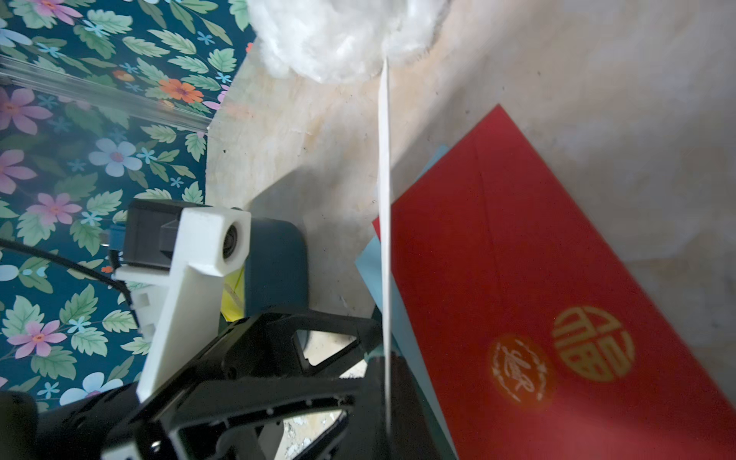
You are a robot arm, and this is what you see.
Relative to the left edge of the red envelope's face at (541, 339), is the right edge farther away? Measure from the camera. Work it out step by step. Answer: Normal (right, down, forward): [-0.74, -0.06, -0.67]
Result: no
